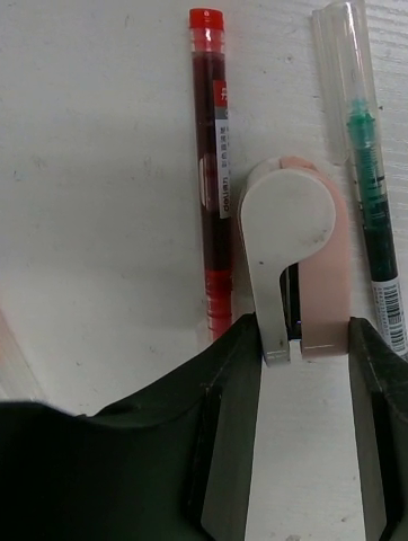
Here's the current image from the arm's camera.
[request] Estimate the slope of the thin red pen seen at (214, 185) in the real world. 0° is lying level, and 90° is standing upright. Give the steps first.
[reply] Ends: upper (206, 9); lower (222, 339)
Axis, lower to upper (right, down, forward): [-0.05, -0.94, -0.33]
Up: [-0.21, 0.35, -0.91]
Result: 1 degree
